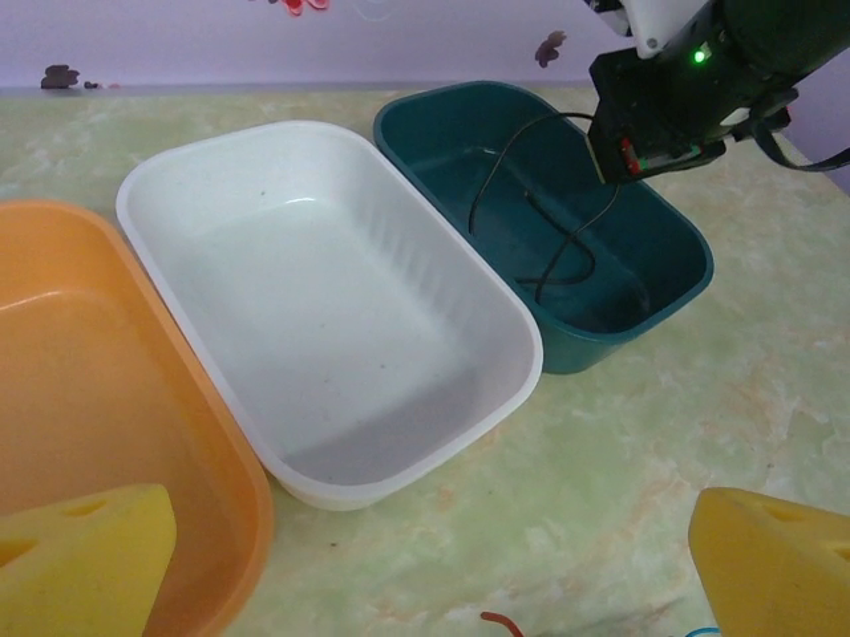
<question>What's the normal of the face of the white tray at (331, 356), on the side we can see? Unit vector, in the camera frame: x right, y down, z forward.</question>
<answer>(0.20, -0.57, -0.80)</answer>
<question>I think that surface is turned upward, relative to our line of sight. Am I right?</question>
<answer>Yep.</answer>
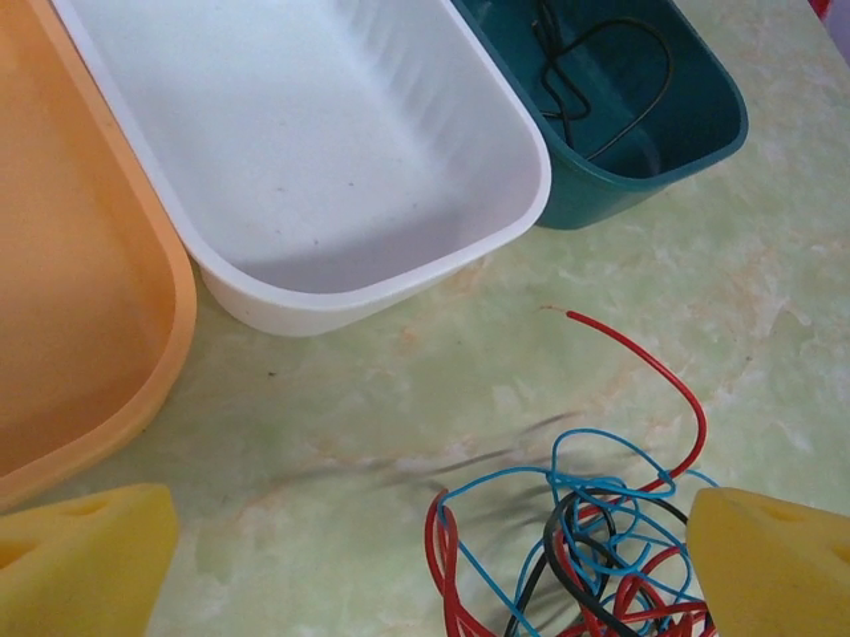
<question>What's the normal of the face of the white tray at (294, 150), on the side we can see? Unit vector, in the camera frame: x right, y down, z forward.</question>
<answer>(0.34, -0.36, -0.87)</answer>
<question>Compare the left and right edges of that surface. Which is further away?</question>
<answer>The right edge.</answer>
